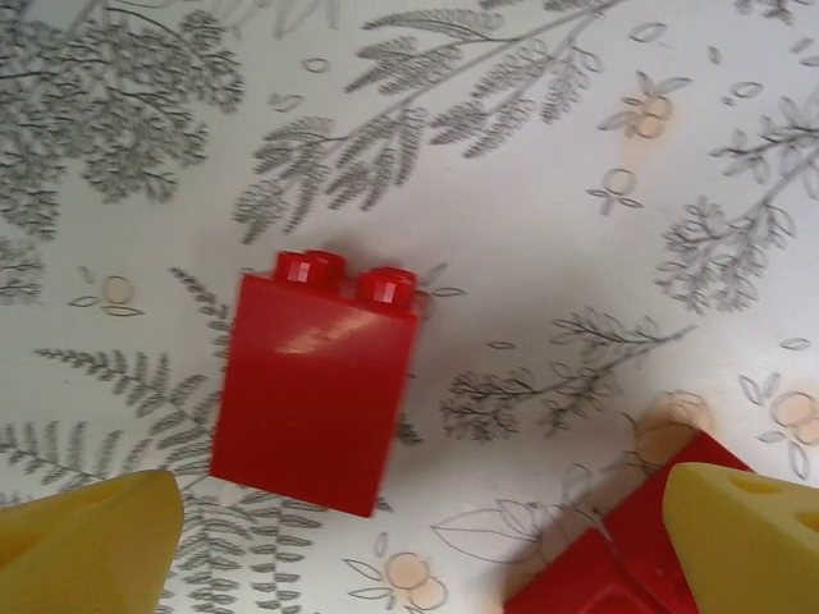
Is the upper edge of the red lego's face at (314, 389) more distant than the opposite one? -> No.
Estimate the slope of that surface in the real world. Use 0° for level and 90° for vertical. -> 2 deg.
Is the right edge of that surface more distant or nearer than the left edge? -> Nearer.
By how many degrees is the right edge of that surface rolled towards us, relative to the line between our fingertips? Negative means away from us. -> 5
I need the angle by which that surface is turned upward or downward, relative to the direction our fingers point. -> Upward by 17 deg.
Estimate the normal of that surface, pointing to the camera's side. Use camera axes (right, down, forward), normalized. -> [-0.10, 0.16, -0.98]
